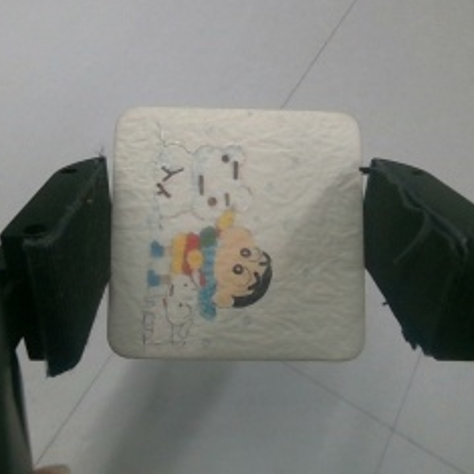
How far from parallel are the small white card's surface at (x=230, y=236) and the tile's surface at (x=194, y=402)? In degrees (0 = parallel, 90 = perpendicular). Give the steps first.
Normal (right, down, forward): (0.15, -0.11, -0.98)
Other normal: (0.06, -0.42, -0.90)
Result: 20 degrees
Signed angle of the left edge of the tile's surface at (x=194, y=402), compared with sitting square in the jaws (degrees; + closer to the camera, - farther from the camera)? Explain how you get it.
Normal (right, down, forward): (0.06, -0.42, -0.90)
Line between the fingertips: (1.00, 0.00, 0.07)
Result: 0
